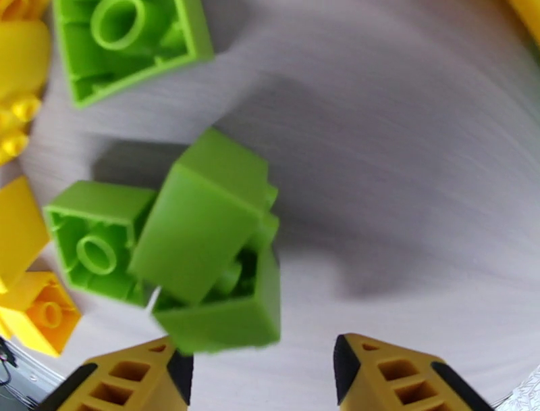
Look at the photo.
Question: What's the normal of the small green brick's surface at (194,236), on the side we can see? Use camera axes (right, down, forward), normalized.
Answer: (-0.03, 0.44, -0.90)

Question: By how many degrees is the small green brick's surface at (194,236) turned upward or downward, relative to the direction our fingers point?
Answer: 0°

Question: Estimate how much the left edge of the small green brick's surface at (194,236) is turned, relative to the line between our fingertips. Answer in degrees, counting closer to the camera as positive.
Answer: -2

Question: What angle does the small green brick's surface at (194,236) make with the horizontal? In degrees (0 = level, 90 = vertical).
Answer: 1°

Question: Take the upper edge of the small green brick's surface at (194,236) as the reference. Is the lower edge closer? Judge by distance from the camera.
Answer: no

